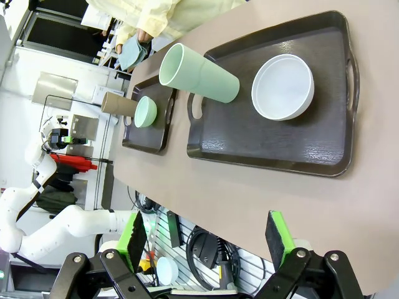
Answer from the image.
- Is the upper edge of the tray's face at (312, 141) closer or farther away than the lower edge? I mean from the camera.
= farther away
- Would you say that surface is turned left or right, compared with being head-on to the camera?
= left
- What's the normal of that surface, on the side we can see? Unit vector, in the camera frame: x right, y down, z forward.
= (-0.78, -0.16, -0.61)
